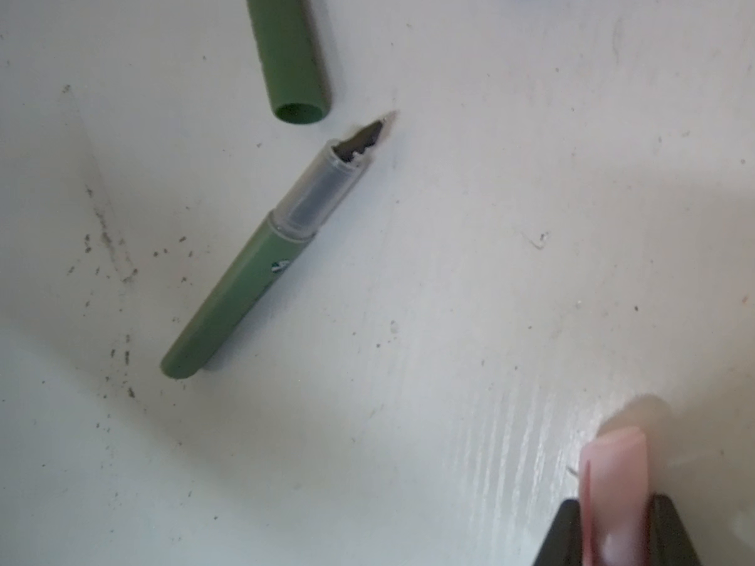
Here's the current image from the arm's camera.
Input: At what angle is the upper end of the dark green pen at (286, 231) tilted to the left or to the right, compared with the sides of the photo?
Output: To the right by 40°.
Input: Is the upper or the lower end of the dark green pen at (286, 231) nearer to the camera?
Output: The upper end.
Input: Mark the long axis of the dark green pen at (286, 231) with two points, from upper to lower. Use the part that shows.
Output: (384, 114) and (165, 375)
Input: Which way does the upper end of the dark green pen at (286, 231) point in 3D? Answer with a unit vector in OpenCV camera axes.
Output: (0.53, -0.57, -0.63)
